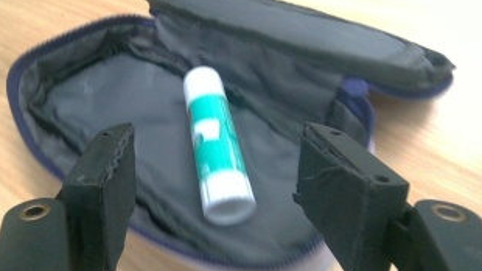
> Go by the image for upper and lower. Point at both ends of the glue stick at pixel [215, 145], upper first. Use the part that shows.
[198, 66] and [232, 225]
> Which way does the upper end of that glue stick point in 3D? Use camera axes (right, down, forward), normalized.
[-0.21, -0.75, 0.63]
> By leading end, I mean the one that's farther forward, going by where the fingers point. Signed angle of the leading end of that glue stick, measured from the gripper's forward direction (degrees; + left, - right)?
8
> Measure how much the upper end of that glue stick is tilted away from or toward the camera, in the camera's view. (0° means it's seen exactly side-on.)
41° away.
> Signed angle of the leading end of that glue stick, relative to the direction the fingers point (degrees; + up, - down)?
30
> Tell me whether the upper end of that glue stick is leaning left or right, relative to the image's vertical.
Left.
